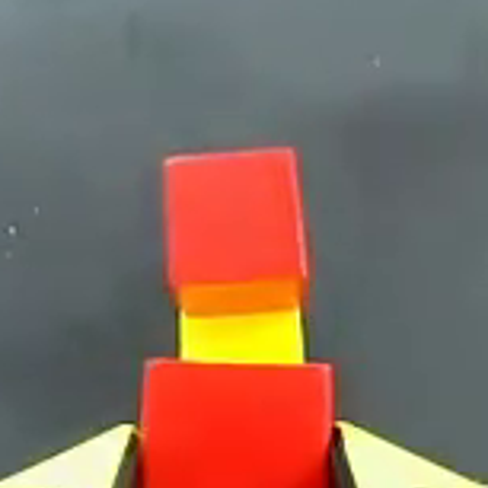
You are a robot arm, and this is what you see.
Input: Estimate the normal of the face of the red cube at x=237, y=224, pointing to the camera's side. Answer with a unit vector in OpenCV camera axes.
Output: (-0.02, -0.31, -0.95)
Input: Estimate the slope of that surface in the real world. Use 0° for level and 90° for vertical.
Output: 3°
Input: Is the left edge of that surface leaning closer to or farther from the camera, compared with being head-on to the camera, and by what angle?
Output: 2° farther from the camera
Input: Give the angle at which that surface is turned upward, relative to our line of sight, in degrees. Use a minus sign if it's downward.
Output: 20
